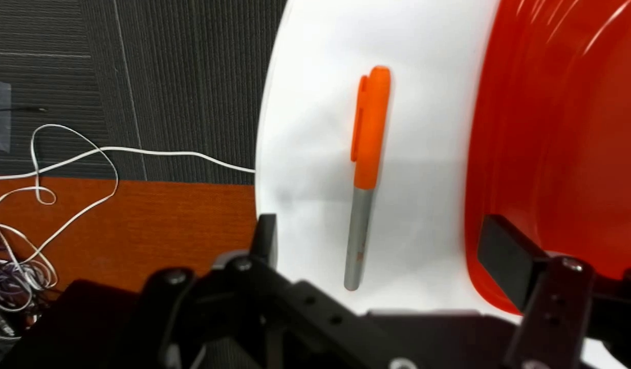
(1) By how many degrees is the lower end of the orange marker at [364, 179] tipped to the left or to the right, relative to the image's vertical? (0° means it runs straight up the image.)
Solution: 6 deg to the left
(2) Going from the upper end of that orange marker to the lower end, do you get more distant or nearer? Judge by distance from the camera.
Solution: more distant
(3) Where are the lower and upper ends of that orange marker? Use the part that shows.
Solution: [352, 290] and [376, 65]
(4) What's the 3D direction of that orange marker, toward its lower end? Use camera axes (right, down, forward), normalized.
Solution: x=-0.03, y=0.88, z=0.47
